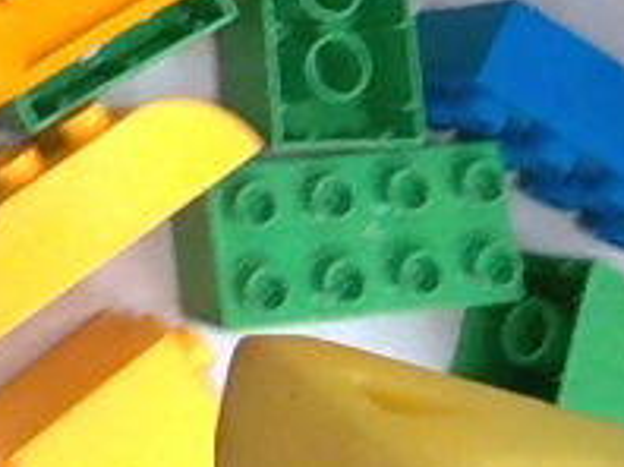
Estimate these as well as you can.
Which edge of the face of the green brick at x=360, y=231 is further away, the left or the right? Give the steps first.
Normal (right, down, forward): (0.48, 0.04, -0.87)
Result: The right edge

